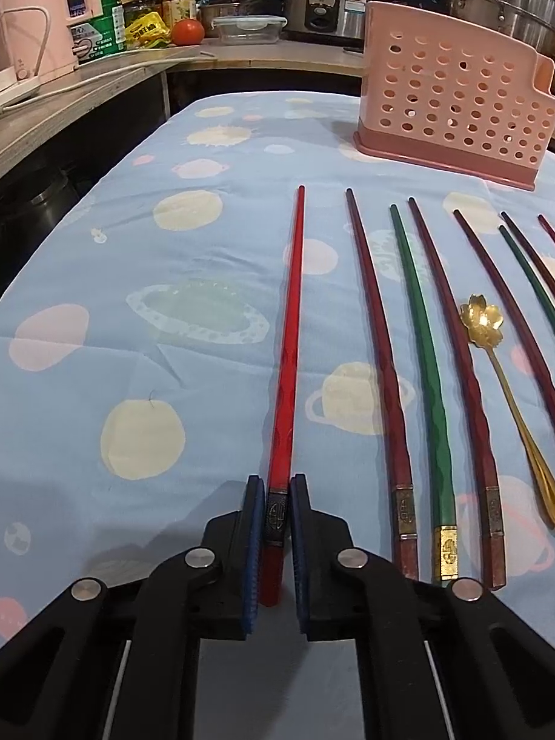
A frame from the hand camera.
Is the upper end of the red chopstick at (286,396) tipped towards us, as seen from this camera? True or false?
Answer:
false
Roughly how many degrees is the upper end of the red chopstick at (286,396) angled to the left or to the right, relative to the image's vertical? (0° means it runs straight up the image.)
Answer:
5° right
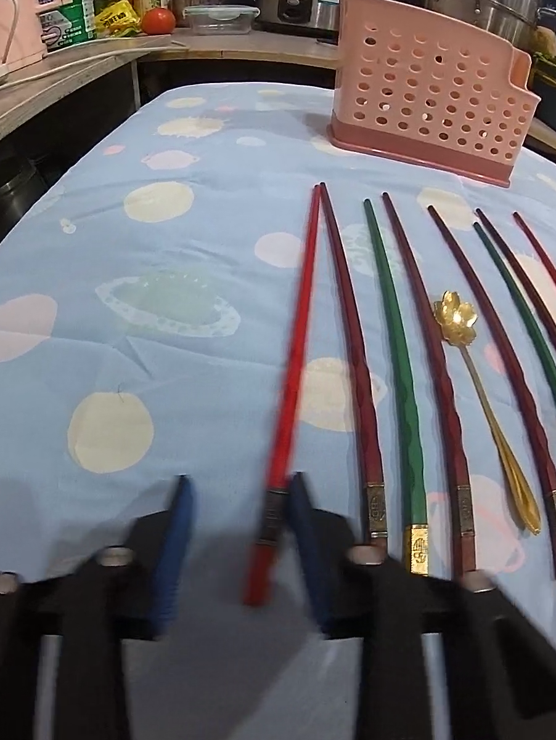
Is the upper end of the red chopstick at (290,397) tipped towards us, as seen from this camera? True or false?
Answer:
false
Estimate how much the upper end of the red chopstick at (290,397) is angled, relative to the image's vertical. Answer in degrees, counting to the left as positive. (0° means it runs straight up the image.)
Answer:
-8
